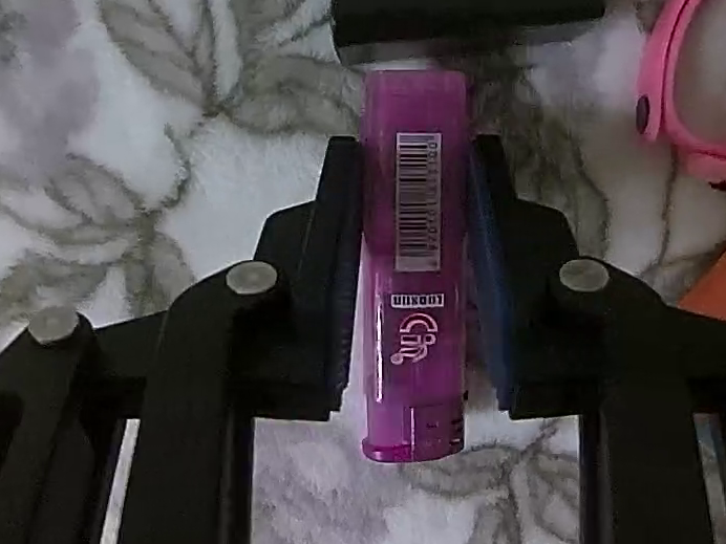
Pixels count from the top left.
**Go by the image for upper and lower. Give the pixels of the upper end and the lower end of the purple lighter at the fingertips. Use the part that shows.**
column 408, row 69 and column 416, row 462

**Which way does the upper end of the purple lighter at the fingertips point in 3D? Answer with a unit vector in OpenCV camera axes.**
[-0.01, -1.00, -0.03]

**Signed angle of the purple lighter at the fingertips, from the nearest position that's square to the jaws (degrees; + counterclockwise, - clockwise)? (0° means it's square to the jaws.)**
1

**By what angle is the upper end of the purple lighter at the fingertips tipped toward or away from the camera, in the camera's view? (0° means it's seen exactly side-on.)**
Toward the camera by 2 degrees

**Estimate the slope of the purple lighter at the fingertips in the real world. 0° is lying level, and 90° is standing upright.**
9 degrees

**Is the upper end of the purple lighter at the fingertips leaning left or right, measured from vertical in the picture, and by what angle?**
Left by 1 degree

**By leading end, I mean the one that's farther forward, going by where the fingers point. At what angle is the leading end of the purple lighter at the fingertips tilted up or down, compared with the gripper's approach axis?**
Up by 52 degrees

